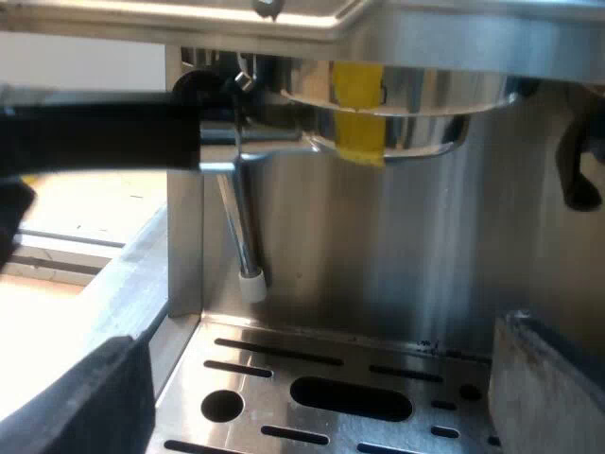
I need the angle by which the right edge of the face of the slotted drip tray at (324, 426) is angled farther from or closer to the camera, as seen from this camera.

5 deg farther

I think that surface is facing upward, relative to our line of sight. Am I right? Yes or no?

Yes

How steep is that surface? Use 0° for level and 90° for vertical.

1 deg

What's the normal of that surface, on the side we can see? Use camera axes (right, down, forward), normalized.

(0.04, -0.87, -0.49)

